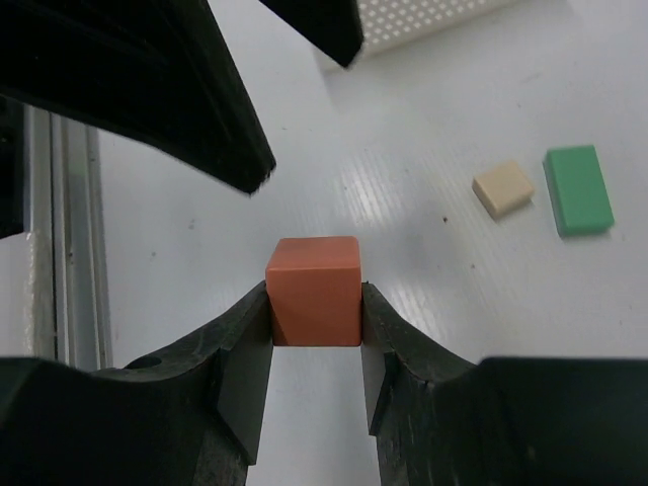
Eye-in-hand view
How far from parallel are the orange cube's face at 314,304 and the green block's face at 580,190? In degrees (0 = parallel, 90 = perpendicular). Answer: 38°
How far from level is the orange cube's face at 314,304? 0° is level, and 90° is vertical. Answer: 38°
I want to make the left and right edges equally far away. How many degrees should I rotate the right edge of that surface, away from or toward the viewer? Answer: turn it away from the viewer by 6°
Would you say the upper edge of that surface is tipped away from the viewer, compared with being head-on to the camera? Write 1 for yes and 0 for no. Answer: 0
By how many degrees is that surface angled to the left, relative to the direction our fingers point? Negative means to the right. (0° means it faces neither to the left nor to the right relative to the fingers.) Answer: 3
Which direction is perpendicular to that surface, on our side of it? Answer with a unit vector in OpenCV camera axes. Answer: (-0.07, 0.32, -0.94)
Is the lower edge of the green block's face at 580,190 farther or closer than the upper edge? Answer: closer
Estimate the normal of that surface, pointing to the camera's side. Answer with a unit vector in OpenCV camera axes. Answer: (-0.25, -0.31, -0.92)
